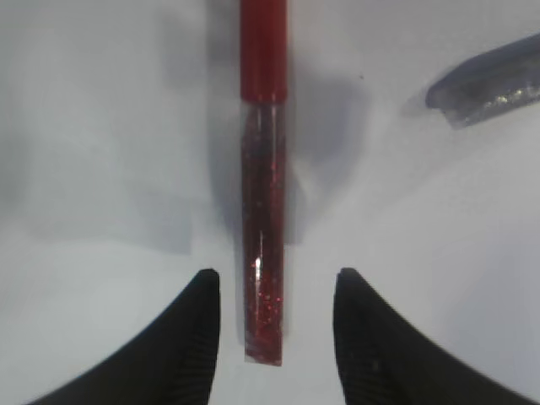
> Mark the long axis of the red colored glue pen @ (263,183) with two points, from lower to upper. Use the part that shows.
(264,365) and (263,0)
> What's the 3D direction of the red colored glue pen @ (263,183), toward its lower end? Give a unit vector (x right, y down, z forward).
(0.00, 0.93, 0.37)
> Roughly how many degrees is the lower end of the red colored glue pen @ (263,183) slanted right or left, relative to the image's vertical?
0 degrees
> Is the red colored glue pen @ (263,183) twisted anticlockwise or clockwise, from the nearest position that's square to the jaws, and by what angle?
0 degrees
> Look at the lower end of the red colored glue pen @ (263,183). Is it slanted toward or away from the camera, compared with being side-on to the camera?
Away from the camera
